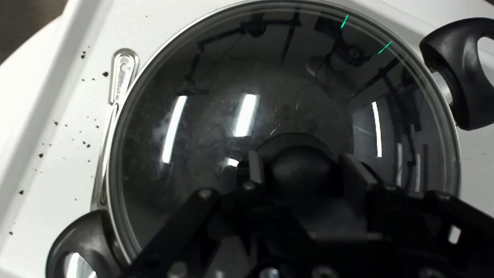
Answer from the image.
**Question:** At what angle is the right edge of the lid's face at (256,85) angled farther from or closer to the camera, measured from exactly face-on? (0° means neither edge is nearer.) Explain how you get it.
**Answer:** Normal (right, down, forward): [0.01, -0.04, -1.00]
Result: 3 deg farther from the camera.

